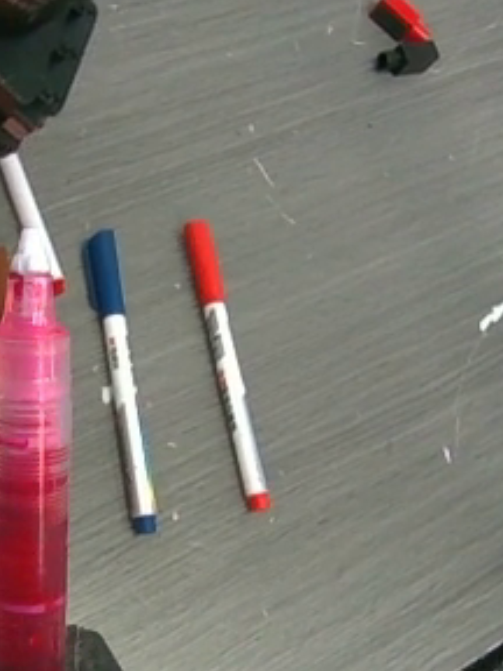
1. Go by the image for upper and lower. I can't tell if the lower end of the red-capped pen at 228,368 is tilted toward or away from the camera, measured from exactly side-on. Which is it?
toward
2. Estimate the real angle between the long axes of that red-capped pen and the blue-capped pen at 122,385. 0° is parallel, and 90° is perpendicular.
3°
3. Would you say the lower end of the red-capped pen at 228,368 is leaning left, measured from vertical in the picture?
no
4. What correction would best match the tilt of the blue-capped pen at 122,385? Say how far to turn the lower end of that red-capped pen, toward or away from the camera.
turn it toward the camera by 2°
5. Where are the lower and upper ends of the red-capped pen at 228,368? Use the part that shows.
258,510 and 195,220
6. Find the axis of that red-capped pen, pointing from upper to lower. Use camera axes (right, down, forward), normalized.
(0.23, 0.94, -0.27)
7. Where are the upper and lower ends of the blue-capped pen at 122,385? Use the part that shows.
97,231 and 146,533
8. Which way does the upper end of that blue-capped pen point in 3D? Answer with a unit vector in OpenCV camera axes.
(-0.19, -0.93, 0.31)
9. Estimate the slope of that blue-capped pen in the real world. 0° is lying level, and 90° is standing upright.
0°
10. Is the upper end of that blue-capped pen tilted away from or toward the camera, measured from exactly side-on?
away
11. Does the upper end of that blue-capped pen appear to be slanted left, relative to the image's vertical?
yes
